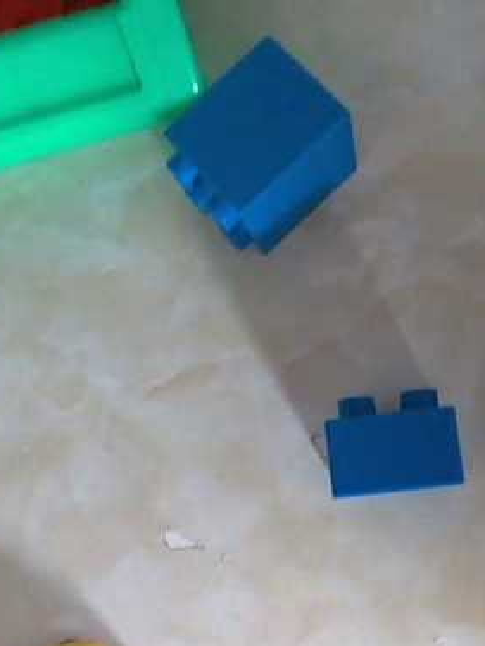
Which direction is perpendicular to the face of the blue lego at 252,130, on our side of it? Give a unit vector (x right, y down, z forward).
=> [-0.22, -0.23, -0.95]
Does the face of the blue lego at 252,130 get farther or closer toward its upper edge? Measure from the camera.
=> Farther.
